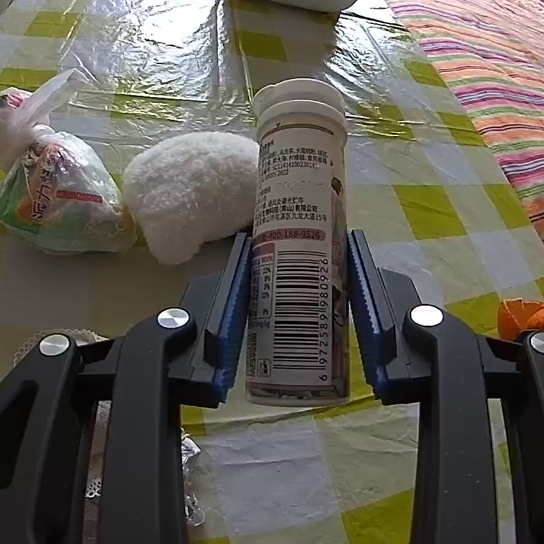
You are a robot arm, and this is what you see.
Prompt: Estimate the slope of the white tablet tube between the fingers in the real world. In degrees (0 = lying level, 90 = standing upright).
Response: 13 degrees

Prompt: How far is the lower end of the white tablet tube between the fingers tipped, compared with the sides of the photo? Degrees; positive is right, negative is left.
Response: -1

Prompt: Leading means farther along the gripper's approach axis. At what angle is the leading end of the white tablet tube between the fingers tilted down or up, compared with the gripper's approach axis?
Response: Up by 40 degrees

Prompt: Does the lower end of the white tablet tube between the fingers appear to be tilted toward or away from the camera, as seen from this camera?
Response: Toward the camera

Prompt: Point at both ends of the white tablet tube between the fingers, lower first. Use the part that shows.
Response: 297,407 and 303,78

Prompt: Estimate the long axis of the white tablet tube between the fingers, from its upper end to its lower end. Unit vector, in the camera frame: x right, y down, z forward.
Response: x=-0.05, y=0.96, z=-0.27

